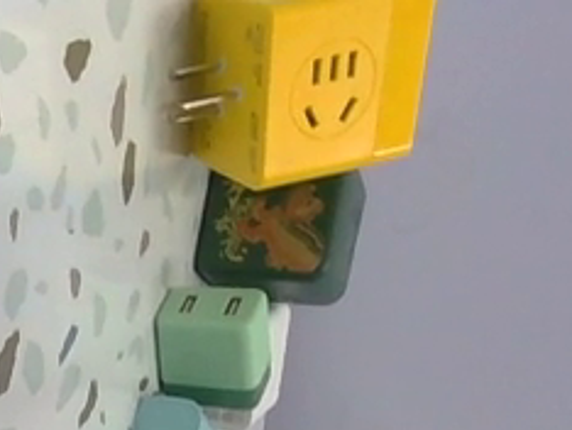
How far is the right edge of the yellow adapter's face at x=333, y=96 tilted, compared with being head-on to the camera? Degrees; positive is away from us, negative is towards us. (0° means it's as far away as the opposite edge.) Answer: 30
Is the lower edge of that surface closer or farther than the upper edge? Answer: farther
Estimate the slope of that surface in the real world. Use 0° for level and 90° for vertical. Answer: 50 degrees
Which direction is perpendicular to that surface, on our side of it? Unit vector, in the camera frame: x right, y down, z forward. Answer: (0.46, 0.25, -0.85)
